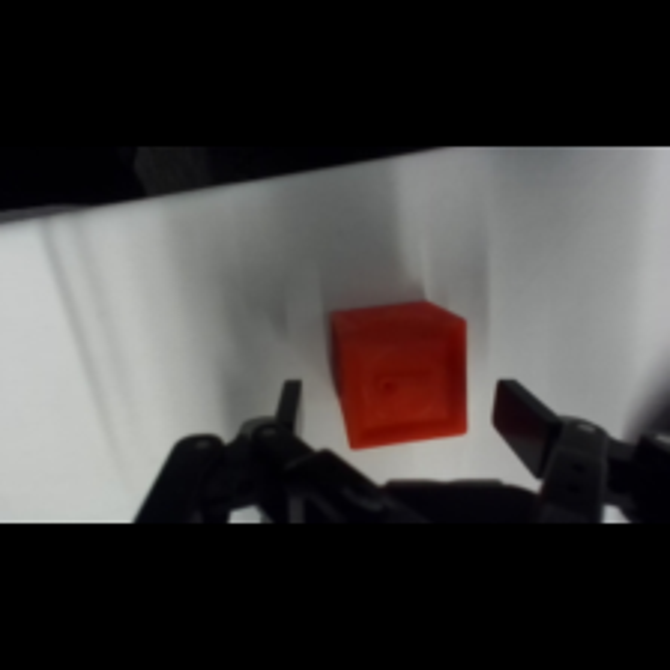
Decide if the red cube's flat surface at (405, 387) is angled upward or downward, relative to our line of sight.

downward

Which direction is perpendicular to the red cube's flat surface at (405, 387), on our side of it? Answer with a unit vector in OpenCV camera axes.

(0.01, 0.24, -0.97)

